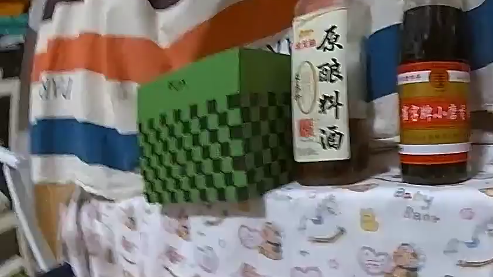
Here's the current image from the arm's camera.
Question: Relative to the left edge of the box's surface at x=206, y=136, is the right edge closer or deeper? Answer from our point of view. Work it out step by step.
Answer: Normal (right, down, forward): (-0.64, 0.11, -0.76)
Result: closer

